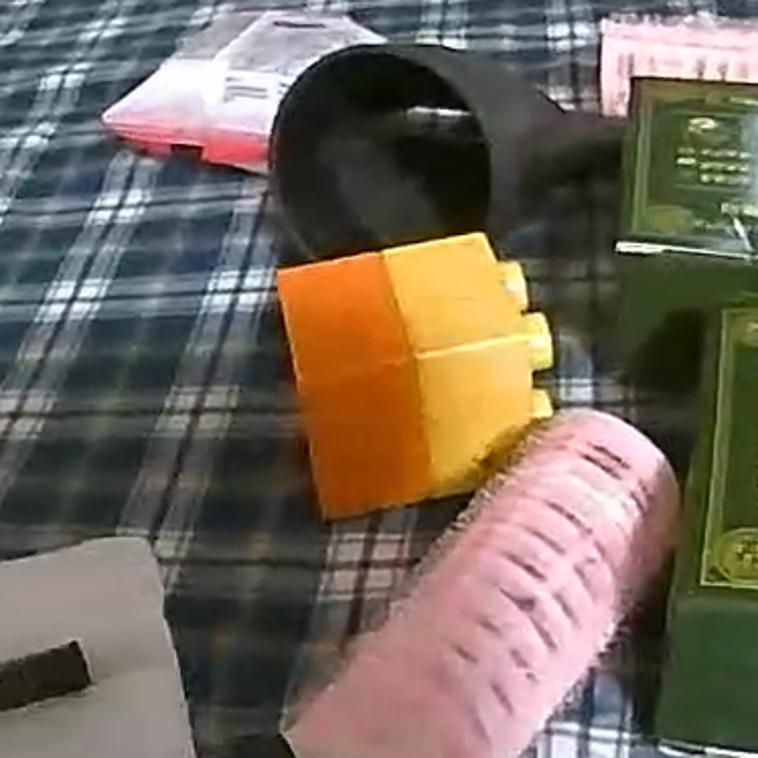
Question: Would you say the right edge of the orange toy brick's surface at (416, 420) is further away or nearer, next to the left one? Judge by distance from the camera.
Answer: Further away

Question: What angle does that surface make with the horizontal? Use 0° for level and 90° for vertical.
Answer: 87°

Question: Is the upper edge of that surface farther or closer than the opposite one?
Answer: Closer

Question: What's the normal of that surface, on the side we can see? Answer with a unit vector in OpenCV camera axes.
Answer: [0.16, 0.57, -0.81]

